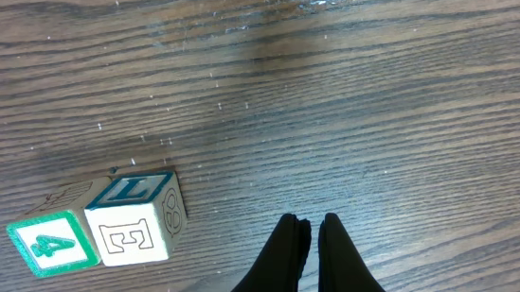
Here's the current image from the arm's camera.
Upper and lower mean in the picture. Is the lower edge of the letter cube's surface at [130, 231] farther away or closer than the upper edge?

farther away

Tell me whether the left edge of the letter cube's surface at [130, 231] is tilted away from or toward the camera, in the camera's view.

away from the camera

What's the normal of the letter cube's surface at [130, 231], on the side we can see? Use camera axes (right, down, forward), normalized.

[-0.08, 0.38, -0.92]

